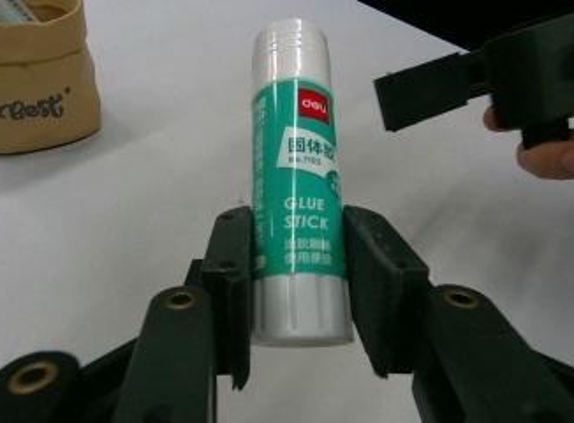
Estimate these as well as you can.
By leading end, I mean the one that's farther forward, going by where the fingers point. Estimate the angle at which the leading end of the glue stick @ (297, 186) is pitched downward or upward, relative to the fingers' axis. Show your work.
Ends: upper (287, 19); lower (305, 346)
Axis, lower to upper (right, down, forward): (-0.04, -0.93, 0.36)
Fingers: (-0.05, -0.32, 0.95)
Result: Up by 50 degrees.
